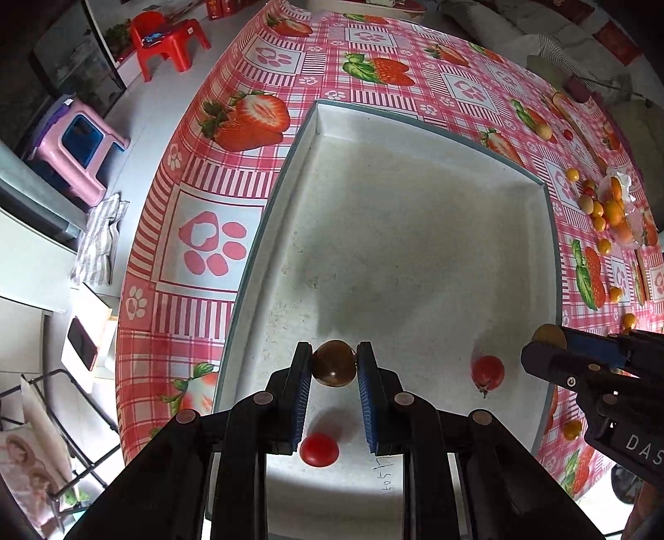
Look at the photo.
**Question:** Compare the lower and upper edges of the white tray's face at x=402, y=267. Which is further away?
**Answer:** the upper edge

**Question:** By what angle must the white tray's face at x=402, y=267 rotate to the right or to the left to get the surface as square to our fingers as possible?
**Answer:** turn it 4 degrees to the left

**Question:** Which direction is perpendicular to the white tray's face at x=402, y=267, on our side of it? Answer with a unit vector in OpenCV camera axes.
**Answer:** [0.06, -0.29, -0.96]

